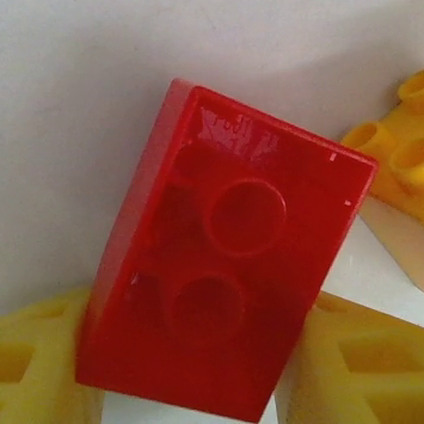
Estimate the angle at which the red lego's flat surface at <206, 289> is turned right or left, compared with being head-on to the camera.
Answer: 9 deg right
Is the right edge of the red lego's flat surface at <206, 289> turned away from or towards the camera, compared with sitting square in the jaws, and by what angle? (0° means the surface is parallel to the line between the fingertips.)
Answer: 6 deg away
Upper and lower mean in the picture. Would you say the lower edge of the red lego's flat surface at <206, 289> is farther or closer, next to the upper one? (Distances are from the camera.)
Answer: Farther
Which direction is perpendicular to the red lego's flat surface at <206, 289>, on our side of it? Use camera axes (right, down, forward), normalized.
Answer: [0.16, 0.31, -0.94]
